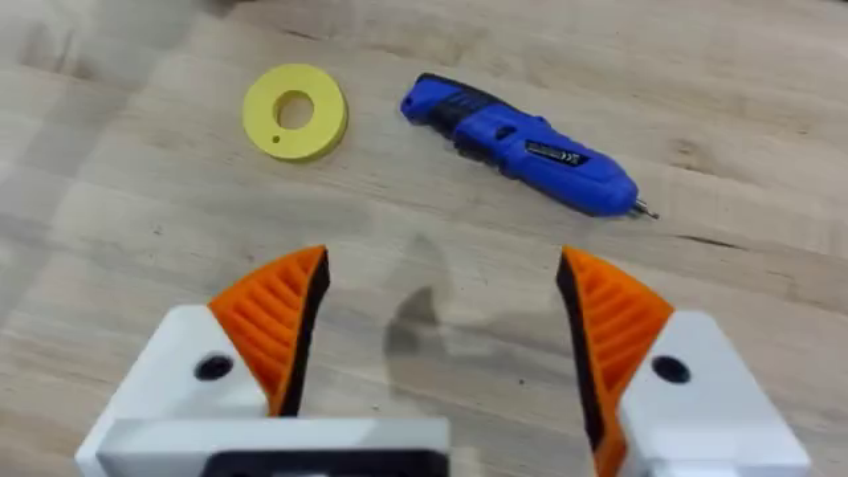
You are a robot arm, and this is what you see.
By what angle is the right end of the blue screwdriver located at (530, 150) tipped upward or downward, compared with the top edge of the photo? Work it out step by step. Ends: right (656, 220); left (410, 84)
Result: 29° downward
